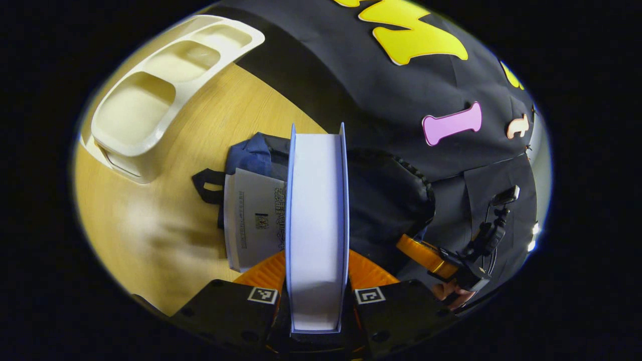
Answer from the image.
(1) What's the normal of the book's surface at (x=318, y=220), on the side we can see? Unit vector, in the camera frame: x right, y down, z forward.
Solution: [0.01, -0.28, -0.96]
